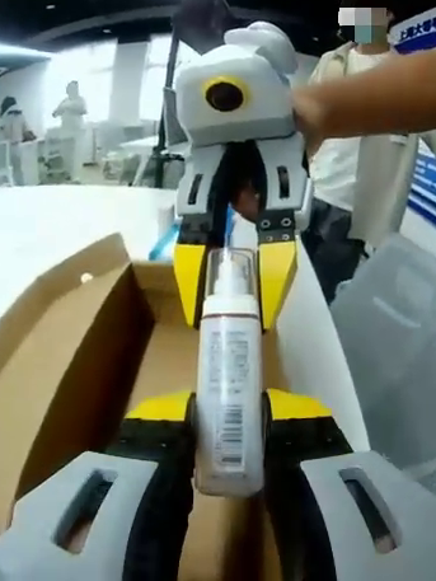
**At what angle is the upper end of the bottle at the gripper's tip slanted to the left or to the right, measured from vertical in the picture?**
0 degrees

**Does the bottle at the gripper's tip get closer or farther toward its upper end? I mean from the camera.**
Farther

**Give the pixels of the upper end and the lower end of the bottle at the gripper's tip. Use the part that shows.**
column 231, row 248 and column 230, row 496

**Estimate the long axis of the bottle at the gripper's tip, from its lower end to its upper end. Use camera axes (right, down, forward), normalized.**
x=0.03, y=-0.84, z=0.54

